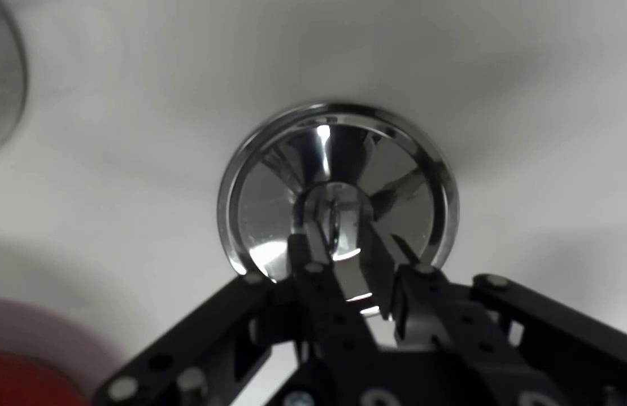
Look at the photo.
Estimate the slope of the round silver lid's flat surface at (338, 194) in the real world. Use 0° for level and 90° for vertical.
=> 3°
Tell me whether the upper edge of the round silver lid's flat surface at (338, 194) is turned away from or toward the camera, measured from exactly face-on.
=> toward
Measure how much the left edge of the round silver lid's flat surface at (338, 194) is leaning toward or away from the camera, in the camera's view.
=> toward by 3°
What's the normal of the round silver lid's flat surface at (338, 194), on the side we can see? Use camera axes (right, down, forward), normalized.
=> [-0.01, 0.32, -0.95]
